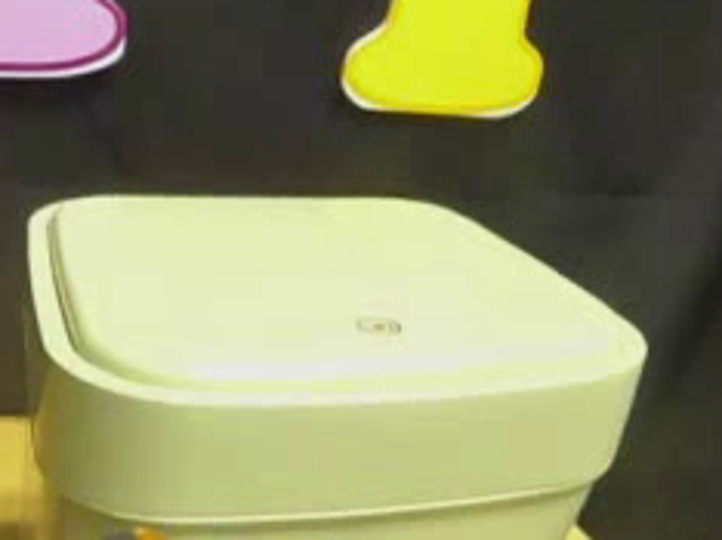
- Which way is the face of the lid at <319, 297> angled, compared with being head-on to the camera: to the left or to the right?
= Right.
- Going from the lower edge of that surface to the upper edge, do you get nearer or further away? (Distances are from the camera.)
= Further away.
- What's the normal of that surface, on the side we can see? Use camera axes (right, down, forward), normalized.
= (0.12, -0.94, -0.33)
